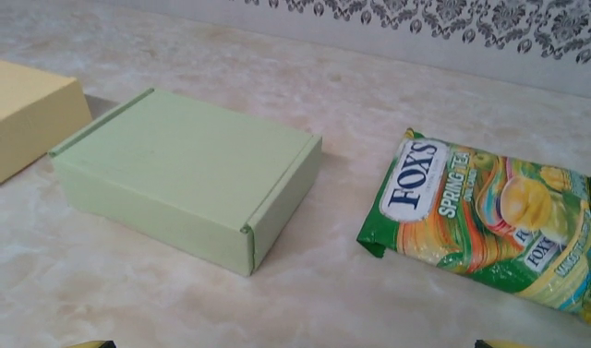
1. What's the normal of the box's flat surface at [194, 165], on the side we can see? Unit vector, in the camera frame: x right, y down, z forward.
[0.03, -0.76, -0.65]
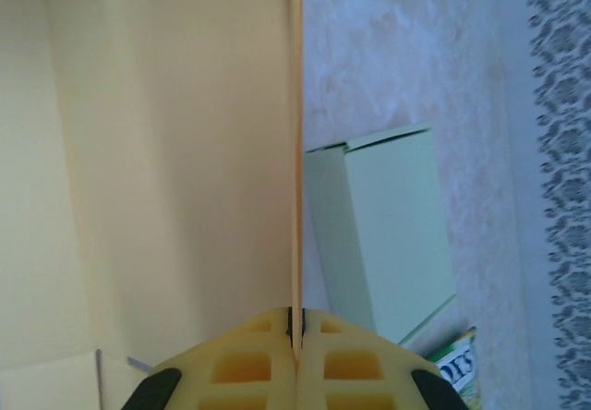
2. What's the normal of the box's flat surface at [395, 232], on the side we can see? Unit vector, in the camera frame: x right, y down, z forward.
[0.62, 0.01, -0.79]
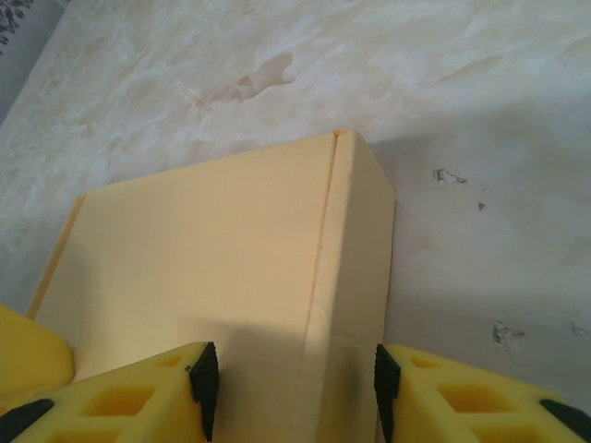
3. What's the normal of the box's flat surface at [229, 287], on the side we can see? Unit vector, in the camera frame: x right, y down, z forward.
[-0.51, -0.37, -0.78]
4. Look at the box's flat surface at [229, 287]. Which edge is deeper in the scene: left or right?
the left edge
